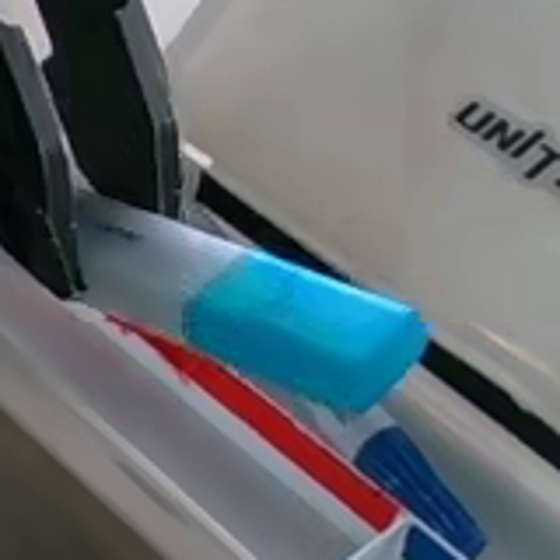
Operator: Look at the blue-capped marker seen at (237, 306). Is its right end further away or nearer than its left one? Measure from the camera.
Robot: Nearer
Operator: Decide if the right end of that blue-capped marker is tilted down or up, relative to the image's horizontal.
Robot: Down
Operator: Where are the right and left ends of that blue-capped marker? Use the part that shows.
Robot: (409, 379) and (68, 233)
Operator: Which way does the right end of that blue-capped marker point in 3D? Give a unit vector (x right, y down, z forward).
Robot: [0.85, 0.36, -0.39]
